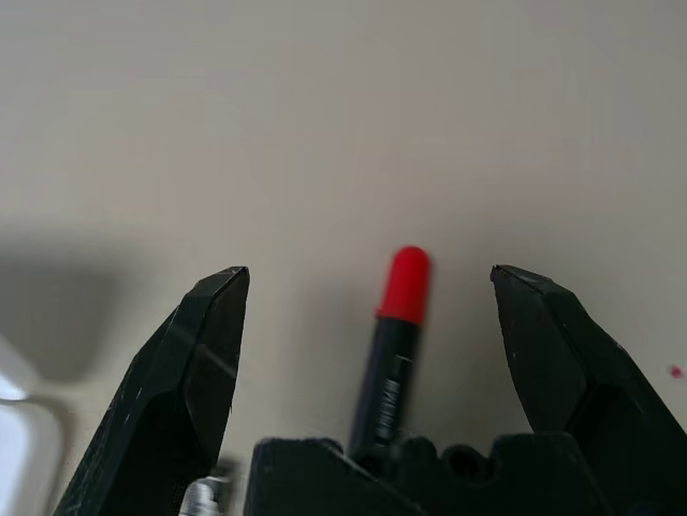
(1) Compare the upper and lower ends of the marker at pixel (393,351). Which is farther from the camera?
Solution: upper
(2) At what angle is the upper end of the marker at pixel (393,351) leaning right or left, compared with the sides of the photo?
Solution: right by 13°
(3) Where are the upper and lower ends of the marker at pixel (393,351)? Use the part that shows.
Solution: (416,247) and (368,464)
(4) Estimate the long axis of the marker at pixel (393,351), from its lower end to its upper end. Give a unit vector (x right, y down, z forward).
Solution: [0.25, -0.91, 0.34]
